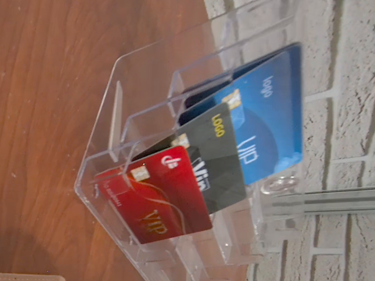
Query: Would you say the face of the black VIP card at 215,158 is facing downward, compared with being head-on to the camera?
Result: yep
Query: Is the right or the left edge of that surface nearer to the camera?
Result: left
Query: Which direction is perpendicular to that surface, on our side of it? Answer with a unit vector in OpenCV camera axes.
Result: (0.35, 0.58, -0.73)
